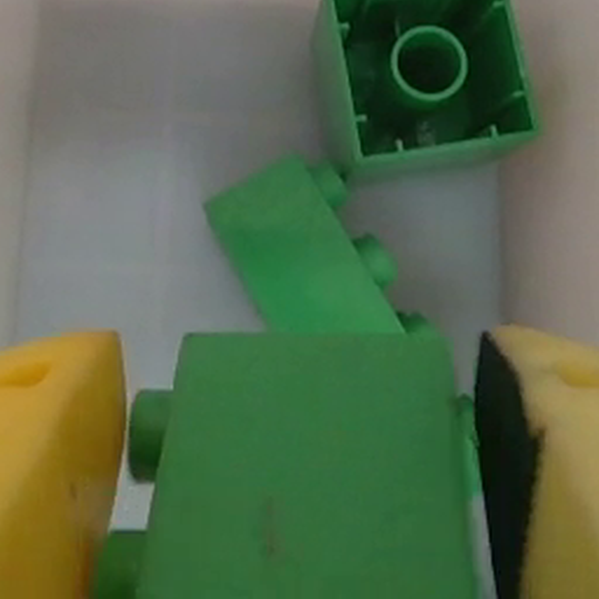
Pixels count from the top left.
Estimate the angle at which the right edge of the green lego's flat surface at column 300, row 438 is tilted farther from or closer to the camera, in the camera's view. 0°
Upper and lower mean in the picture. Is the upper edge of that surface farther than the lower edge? yep
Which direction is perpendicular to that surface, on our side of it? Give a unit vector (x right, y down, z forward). [-0.01, -0.52, -0.86]
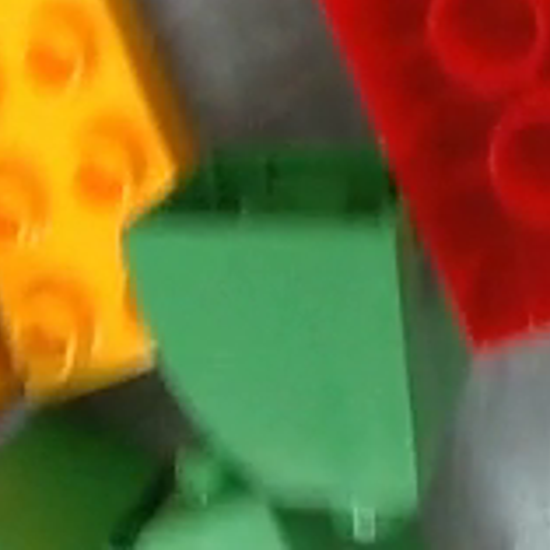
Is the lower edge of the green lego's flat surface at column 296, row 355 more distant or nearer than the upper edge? more distant
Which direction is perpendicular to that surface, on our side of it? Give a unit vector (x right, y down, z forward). [-0.31, 0.32, -0.89]
